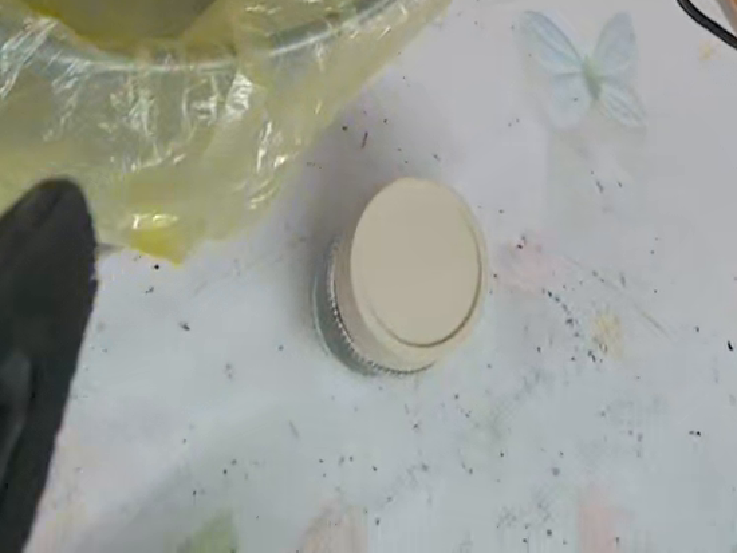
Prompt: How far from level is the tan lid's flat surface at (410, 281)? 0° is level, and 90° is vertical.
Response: 5 deg

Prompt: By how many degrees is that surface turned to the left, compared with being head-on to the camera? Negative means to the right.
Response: -25

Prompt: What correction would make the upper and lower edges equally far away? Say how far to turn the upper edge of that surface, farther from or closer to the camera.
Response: turn it 12 deg closer to the camera

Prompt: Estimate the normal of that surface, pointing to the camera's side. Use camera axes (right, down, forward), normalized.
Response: x=0.38, y=-0.19, z=-0.91

